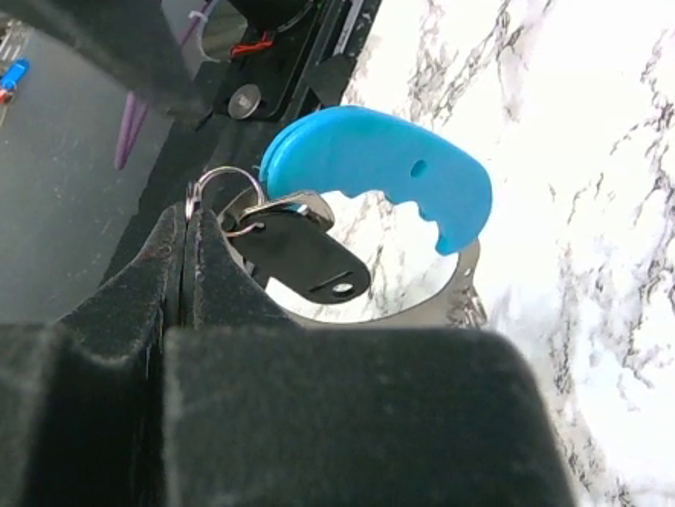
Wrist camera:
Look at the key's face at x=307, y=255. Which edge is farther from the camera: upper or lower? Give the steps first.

Normal (right, down, forward): (0.20, 0.60, -0.78)
Result: The lower edge

